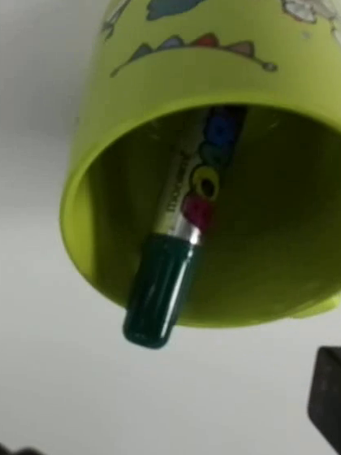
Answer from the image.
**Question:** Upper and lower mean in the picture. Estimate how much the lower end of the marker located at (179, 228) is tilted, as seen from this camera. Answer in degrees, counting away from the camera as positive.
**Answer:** -14

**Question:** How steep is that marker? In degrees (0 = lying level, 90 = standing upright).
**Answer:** 55 deg

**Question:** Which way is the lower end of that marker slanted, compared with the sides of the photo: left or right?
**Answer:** left

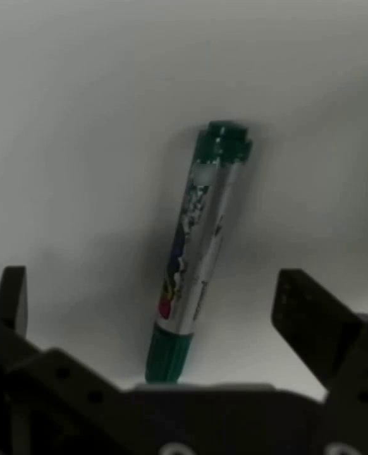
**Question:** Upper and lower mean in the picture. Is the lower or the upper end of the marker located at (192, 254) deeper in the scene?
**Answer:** the lower end

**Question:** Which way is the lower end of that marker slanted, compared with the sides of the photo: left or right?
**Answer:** left

